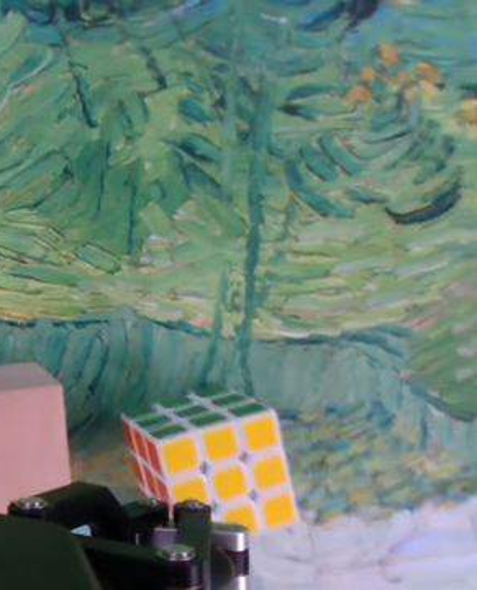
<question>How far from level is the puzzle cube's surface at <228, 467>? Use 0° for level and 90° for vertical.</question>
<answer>3 degrees.</answer>
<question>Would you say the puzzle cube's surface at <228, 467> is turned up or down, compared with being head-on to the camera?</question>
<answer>Down.</answer>
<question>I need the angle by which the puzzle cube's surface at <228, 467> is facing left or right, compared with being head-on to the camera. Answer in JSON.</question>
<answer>{"direction": "right", "degrees": 23}</answer>
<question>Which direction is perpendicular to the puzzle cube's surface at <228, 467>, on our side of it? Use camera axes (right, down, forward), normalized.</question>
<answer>x=0.40, y=0.12, z=-0.91</answer>
